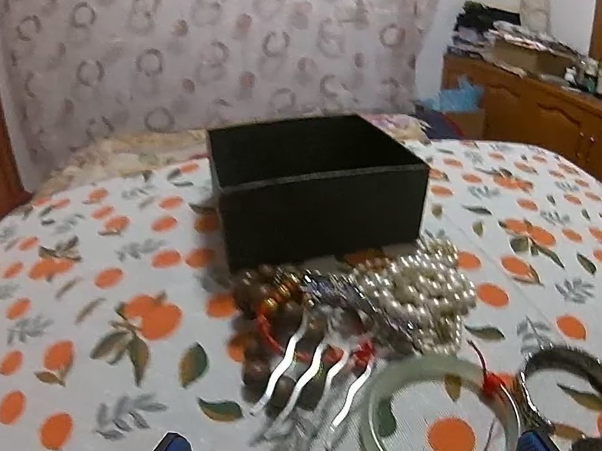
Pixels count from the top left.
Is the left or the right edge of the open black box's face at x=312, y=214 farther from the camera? right
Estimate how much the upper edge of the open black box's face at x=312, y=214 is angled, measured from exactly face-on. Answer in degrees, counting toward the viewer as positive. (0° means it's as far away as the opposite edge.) 30
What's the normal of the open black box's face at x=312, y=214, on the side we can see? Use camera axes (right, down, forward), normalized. (0.26, 0.50, -0.83)
